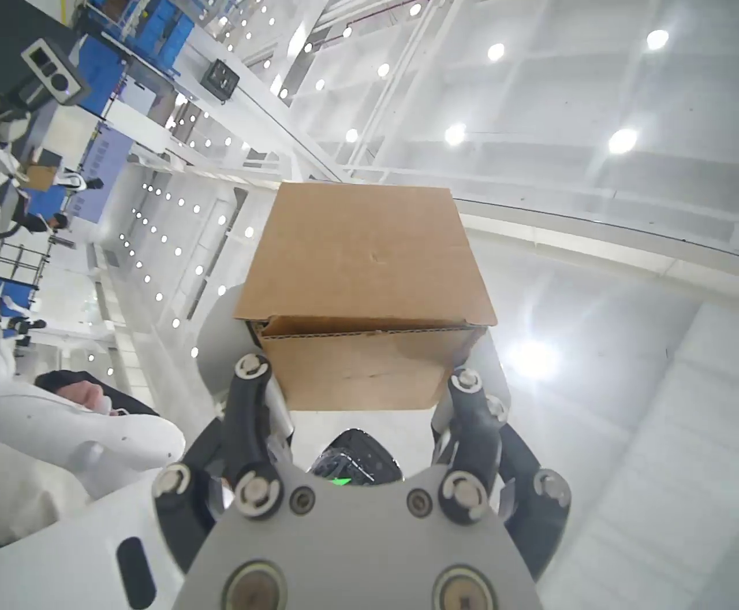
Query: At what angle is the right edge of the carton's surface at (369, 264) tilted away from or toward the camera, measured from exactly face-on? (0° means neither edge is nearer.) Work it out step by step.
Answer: Normal (right, down, forward): x=0.05, y=-0.59, z=-0.81
Result: away from the camera by 4 degrees
